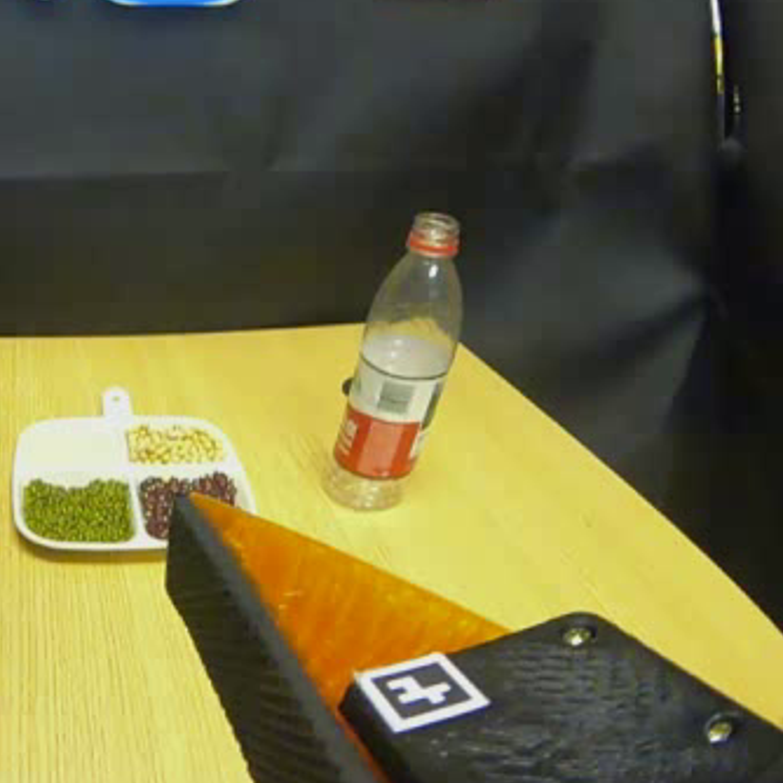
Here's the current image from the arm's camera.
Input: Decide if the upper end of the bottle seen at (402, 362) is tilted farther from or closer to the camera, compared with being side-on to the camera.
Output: Closer to the camera.
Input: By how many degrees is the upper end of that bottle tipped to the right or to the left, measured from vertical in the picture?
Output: 14 degrees to the right.
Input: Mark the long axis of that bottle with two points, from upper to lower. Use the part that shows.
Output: (433, 212) and (357, 508)
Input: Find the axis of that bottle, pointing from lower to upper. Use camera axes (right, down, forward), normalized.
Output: x=0.20, y=-0.90, z=-0.39
